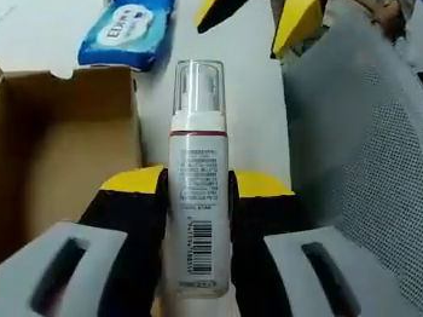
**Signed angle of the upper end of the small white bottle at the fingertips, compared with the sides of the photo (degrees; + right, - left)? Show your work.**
Ends: upper (196, 60); lower (201, 297)
Result: -1

